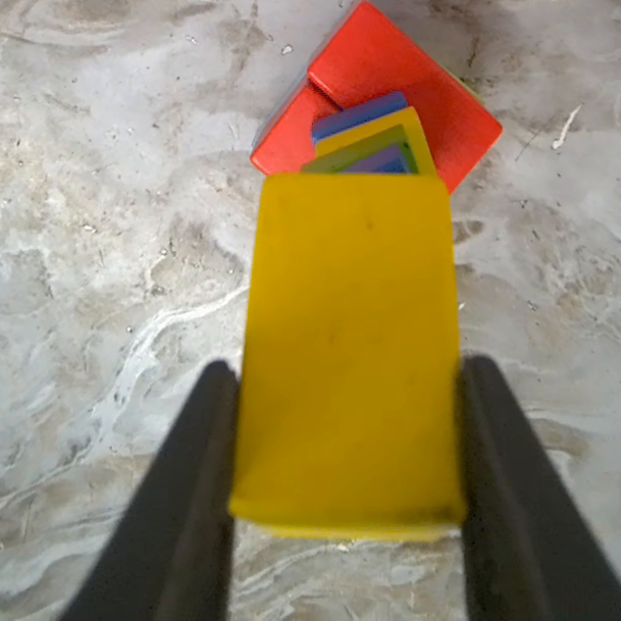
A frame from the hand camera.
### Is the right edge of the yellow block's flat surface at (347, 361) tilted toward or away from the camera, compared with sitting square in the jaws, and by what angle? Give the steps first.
Normal (right, down, forward): x=-0.05, y=-0.28, z=-0.96
Line between the fingertips: x=1.00, y=0.00, z=-0.04
Result: 1° toward the camera

